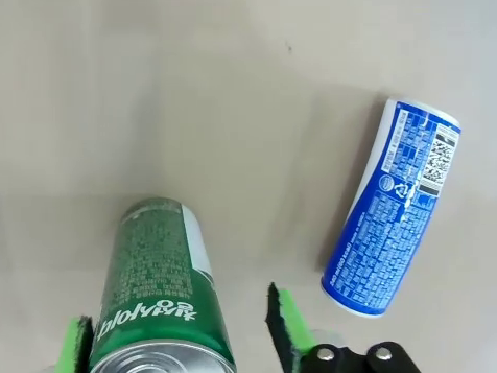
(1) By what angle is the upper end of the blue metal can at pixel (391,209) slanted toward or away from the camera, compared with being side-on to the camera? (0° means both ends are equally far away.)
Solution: 9 degrees toward
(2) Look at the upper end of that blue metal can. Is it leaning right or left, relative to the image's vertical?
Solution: right
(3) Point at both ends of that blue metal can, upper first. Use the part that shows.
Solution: (425,104) and (346,310)
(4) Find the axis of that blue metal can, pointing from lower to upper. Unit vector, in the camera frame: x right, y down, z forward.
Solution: x=0.29, y=-0.93, z=-0.23
